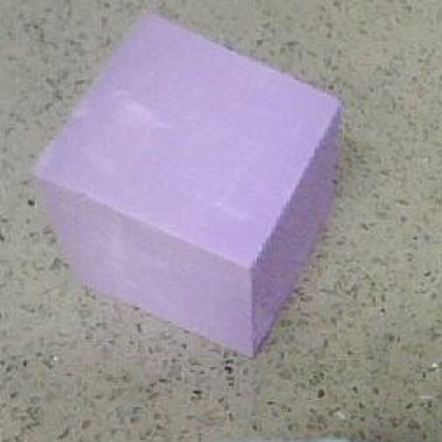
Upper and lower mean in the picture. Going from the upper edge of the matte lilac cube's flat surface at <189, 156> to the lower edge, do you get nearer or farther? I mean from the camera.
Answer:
Nearer
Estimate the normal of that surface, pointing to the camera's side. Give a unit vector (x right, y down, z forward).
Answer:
(-0.02, -0.50, -0.86)
